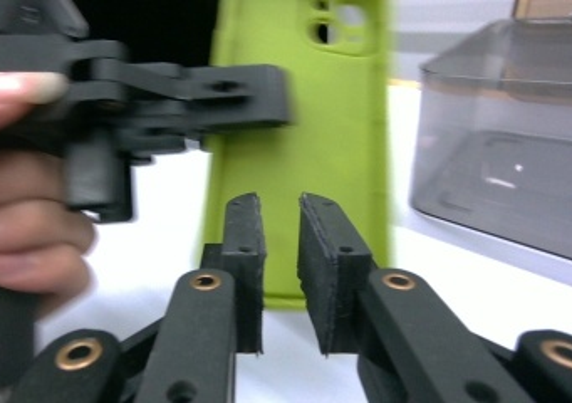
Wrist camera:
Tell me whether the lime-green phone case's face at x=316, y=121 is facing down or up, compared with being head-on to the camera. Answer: up
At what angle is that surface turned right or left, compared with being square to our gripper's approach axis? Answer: 4 degrees right
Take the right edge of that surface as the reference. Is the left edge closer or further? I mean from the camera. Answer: closer
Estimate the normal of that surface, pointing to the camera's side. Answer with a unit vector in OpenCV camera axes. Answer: (0.16, -0.27, -0.95)
